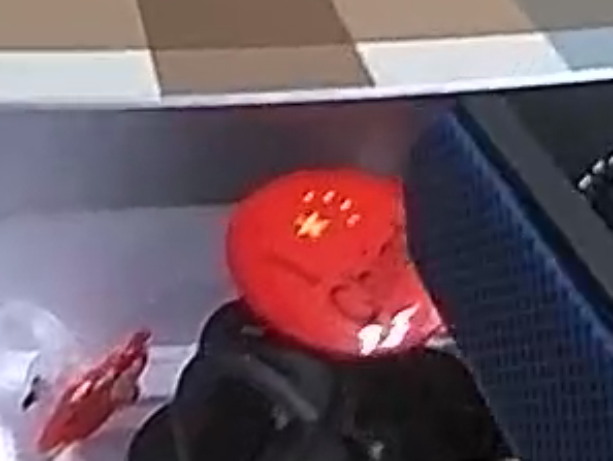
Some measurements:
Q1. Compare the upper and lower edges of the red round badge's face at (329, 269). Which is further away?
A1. upper

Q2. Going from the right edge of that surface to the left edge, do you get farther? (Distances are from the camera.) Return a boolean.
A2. false

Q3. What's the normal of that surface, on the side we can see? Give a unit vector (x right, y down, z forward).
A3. [0.23, -0.65, -0.73]

